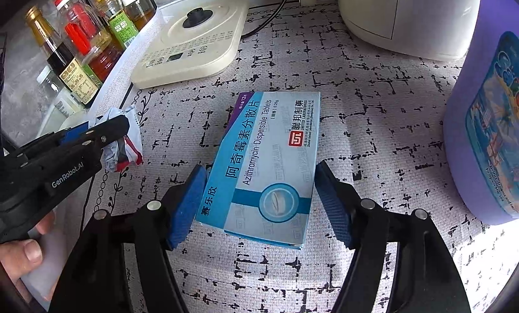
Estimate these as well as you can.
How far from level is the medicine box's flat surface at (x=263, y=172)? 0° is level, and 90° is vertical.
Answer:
2°
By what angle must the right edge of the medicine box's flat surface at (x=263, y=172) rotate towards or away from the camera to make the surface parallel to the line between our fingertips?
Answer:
Turn it away from the camera by 13°
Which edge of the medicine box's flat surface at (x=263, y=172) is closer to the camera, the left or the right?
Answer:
The right edge
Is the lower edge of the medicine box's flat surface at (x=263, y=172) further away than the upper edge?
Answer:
No
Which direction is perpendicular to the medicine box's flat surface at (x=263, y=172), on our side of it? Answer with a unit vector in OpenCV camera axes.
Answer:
(-0.23, -0.44, -0.87)
